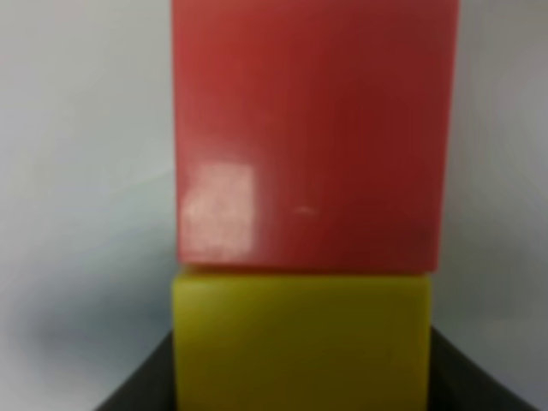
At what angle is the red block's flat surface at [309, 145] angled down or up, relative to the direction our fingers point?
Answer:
13 degrees up.
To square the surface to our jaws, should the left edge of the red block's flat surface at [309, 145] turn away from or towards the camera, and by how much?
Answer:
Turn it 2 degrees towards the camera.
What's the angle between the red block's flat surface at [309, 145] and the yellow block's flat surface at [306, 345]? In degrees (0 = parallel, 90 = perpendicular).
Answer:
1 degree.
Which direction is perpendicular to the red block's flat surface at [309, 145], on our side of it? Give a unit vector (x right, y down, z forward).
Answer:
(-0.03, 0.15, -0.99)
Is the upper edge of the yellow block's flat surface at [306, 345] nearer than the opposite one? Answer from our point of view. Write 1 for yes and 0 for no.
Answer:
1
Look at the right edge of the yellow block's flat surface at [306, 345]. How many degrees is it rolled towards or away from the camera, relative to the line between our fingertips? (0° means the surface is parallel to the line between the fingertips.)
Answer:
2 degrees towards the camera.
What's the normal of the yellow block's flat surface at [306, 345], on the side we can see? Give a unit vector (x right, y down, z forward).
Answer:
(-0.02, 0.13, -0.99)
